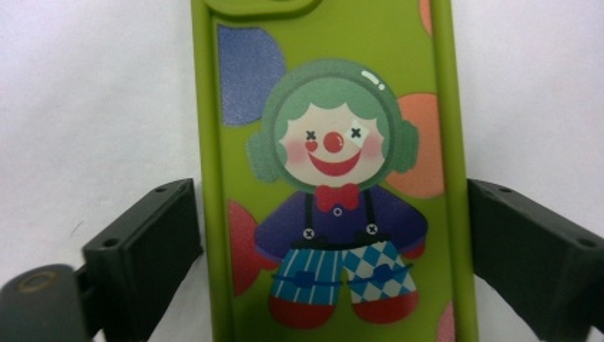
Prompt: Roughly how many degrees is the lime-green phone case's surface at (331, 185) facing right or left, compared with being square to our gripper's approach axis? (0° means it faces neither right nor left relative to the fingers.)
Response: 0°.

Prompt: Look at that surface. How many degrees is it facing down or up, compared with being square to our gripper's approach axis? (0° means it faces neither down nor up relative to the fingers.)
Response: Up by 19°.

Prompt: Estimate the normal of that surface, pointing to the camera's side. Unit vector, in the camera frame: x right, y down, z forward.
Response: [0.00, -0.01, -1.00]

